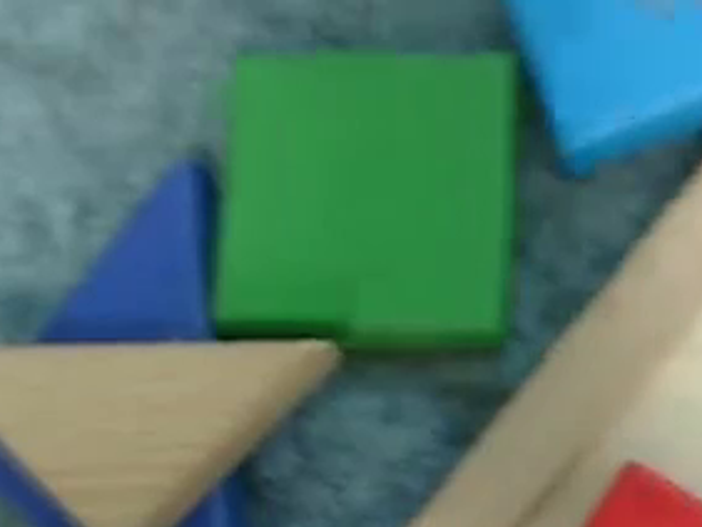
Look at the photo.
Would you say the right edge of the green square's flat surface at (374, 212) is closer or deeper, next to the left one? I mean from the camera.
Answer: Closer
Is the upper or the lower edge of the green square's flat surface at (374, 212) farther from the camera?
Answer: Upper
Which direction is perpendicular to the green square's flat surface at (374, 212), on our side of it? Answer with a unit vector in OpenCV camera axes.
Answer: [-0.26, -0.30, -0.92]
